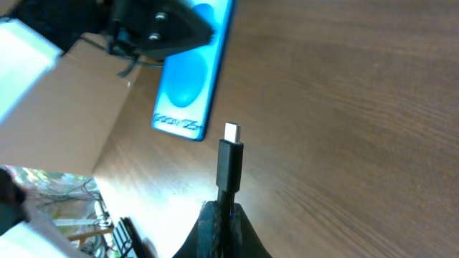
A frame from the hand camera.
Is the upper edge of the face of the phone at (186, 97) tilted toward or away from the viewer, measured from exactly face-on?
away from the viewer
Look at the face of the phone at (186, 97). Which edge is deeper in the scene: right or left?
the left edge
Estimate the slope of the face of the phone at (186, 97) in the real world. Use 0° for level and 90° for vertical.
11°
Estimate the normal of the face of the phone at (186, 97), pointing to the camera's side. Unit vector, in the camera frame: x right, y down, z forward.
(-0.56, -0.13, -0.82)
